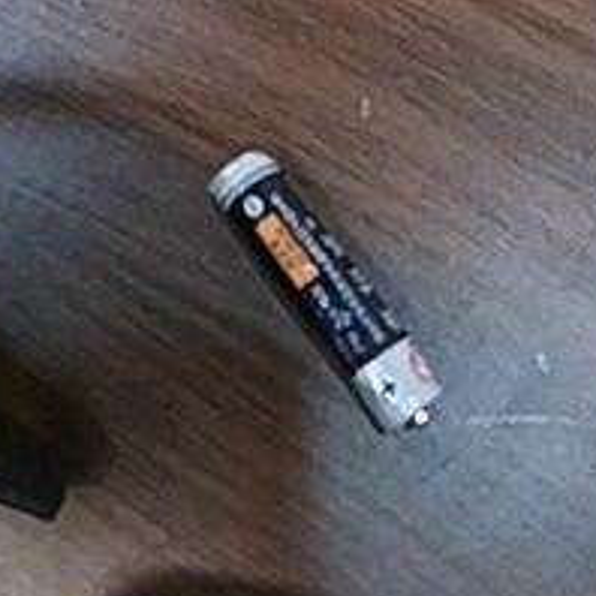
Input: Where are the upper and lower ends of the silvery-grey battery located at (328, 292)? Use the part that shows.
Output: (227, 163) and (425, 423)
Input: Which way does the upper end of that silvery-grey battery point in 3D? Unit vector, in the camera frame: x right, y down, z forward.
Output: x=-0.60, y=-0.79, z=0.14
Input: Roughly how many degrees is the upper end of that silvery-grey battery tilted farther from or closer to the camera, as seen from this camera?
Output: Farther from the camera by 7°.
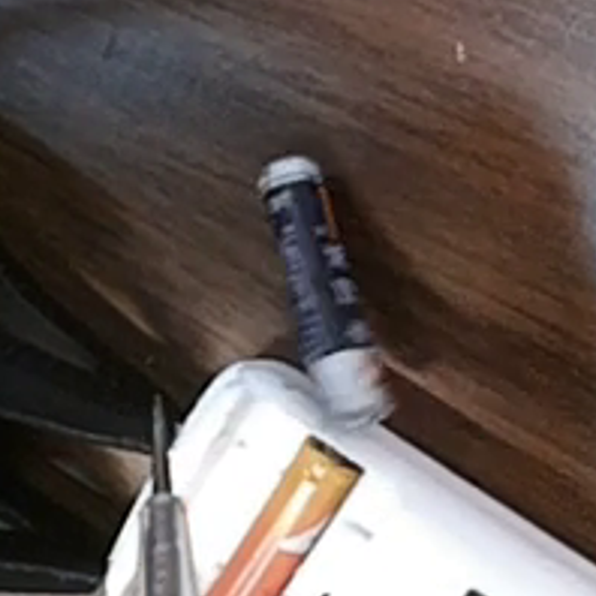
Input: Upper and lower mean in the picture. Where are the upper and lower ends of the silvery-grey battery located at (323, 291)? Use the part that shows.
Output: (283, 157) and (362, 425)
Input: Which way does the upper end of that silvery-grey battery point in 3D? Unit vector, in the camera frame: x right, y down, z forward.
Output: x=-0.26, y=-0.93, z=0.27
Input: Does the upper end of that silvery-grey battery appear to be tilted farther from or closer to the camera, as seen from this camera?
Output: Farther from the camera.
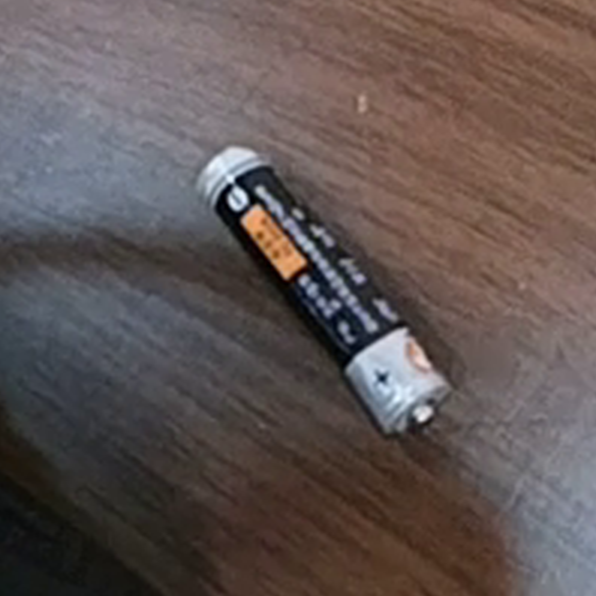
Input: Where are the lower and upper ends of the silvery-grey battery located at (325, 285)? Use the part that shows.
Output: (427, 419) and (217, 155)
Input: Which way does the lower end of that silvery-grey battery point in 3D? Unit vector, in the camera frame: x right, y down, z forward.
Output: x=0.57, y=0.75, z=-0.33
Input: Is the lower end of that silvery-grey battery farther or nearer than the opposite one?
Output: Nearer.
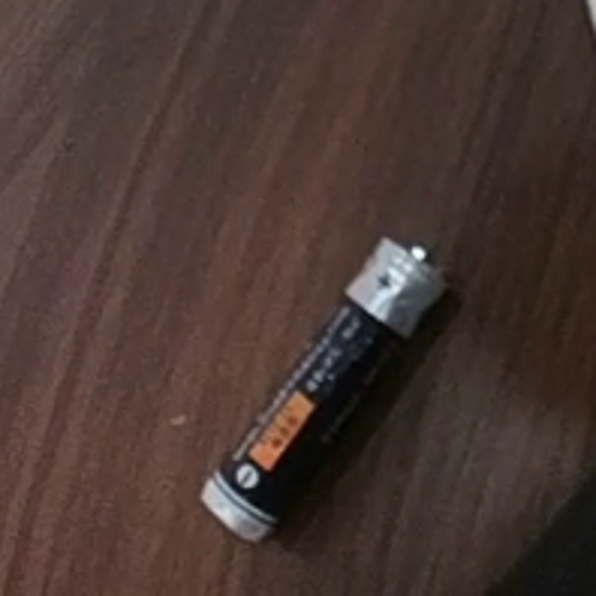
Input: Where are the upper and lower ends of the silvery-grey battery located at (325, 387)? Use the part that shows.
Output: (420, 246) and (232, 531)
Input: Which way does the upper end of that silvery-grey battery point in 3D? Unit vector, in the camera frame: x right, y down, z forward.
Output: x=0.59, y=-0.81, z=-0.04
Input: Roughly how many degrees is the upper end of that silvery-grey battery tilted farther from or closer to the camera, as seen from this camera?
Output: Closer to the camera by 6°.
